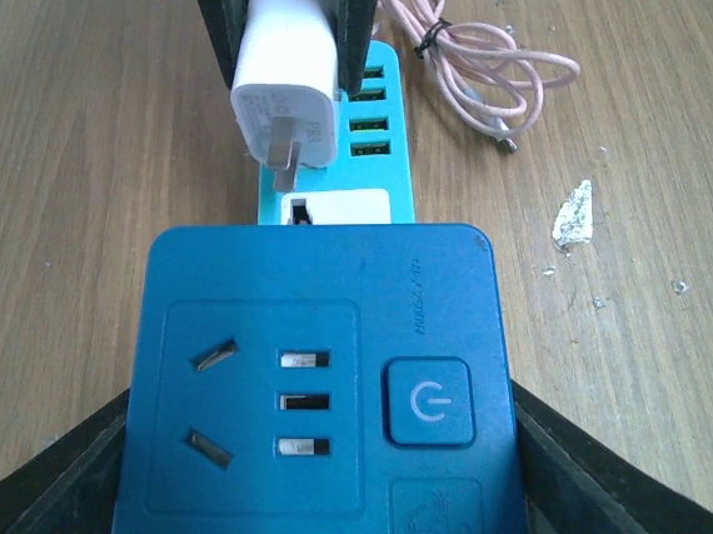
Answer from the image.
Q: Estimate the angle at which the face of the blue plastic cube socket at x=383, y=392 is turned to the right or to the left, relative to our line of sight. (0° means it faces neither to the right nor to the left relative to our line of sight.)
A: Right by 5°
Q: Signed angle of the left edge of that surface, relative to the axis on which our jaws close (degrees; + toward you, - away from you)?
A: -2
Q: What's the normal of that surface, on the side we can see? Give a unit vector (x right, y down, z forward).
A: x=0.03, y=-0.36, z=-0.93
